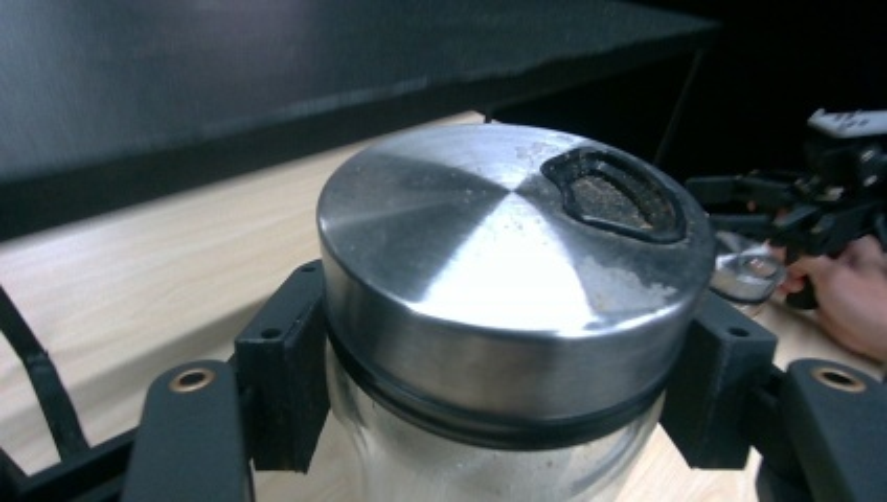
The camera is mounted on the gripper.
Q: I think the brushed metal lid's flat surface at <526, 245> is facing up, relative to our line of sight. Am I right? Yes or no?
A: Yes
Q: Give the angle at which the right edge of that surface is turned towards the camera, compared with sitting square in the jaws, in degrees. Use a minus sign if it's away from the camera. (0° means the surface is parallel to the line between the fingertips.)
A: -2
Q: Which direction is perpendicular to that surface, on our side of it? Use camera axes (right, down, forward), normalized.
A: x=0.04, y=-0.77, z=-0.64
